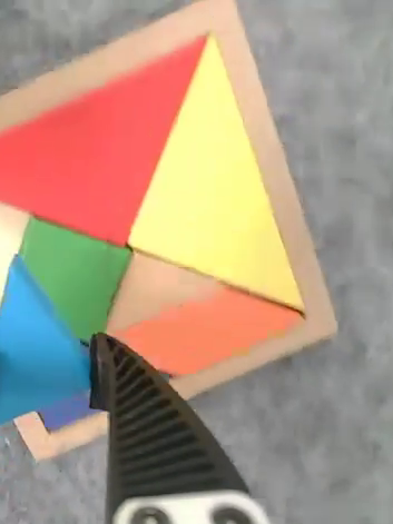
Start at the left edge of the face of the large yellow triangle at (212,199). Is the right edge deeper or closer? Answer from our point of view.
Deeper
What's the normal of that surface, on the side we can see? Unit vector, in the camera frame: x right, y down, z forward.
(0.36, 0.21, -0.91)
